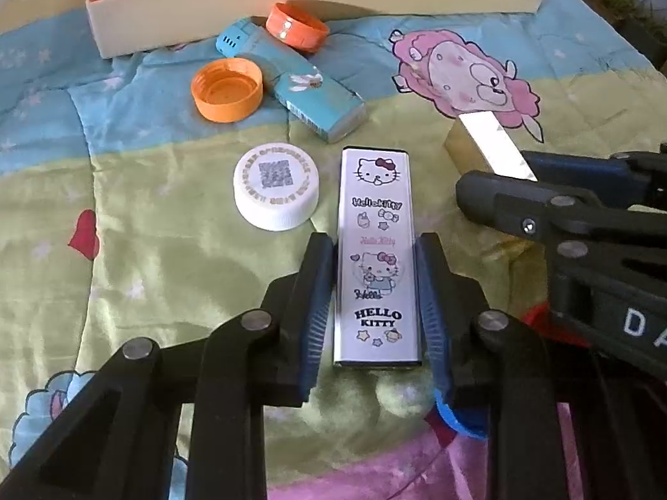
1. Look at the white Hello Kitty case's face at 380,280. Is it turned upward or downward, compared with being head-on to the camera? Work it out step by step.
Normal (right, down, forward): (0.07, -0.37, -0.93)
Result: upward
